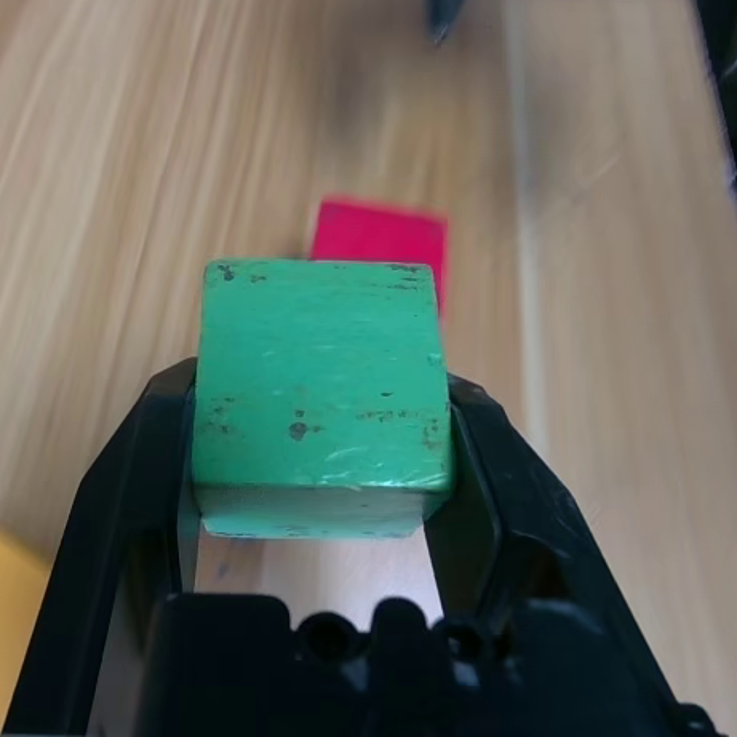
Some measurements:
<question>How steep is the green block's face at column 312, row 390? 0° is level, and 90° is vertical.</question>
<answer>3 degrees.</answer>
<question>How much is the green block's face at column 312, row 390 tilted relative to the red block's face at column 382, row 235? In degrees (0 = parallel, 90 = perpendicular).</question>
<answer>3 degrees.</answer>
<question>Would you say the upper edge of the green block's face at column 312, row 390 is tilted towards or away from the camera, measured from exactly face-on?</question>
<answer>Away.</answer>
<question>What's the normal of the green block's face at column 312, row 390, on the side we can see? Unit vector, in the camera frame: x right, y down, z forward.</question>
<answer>(0.13, -0.45, -0.88)</answer>
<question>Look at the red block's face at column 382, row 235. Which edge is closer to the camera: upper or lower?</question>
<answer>Lower.</answer>
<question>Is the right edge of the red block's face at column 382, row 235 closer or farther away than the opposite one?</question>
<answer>Farther away.</answer>
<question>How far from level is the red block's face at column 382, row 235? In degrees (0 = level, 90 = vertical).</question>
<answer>1 degree.</answer>
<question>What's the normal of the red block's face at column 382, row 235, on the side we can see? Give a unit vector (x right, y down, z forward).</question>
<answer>(0.15, -0.40, -0.90)</answer>
